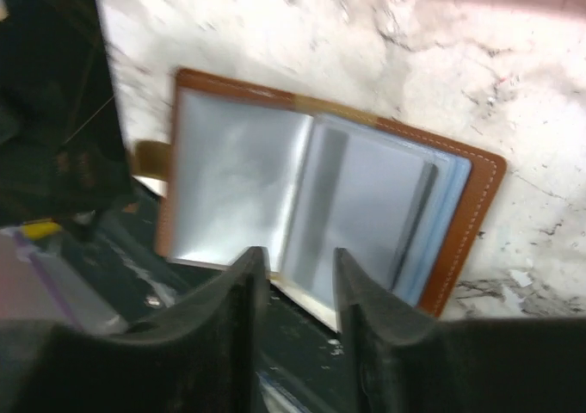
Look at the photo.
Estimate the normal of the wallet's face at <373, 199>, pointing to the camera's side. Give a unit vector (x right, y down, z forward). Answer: (-0.51, 0.23, -0.83)
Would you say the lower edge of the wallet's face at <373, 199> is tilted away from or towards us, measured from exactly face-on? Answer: Away.
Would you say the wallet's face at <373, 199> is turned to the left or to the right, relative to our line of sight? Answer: Left.
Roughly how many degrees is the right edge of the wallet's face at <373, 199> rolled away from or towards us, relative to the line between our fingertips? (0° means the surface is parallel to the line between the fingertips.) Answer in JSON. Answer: {"direction": "towards", "degrees": 27}
